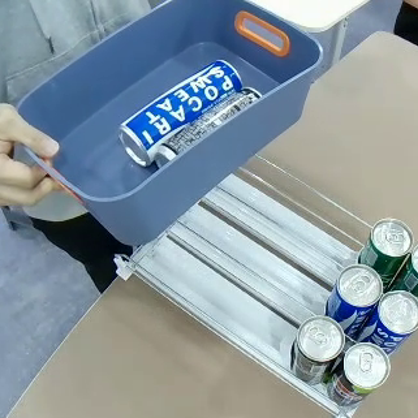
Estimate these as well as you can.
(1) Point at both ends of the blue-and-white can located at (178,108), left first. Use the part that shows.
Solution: (124,149) and (234,69)
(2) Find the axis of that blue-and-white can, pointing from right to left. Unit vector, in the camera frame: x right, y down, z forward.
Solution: [-0.70, 0.63, -0.33]
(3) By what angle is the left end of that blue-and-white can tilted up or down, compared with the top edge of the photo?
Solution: down by 36 degrees
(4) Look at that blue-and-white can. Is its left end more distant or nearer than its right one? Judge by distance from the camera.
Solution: nearer
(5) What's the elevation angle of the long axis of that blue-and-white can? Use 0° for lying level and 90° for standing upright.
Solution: 2 degrees
